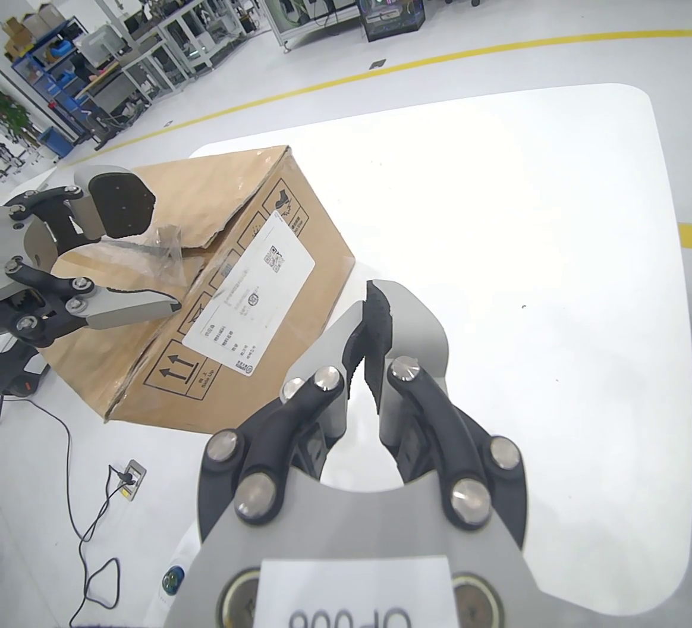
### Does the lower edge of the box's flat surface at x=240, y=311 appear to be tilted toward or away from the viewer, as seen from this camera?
away from the viewer

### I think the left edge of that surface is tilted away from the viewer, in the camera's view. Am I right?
nope

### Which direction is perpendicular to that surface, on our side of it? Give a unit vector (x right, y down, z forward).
[0.80, 0.19, -0.58]

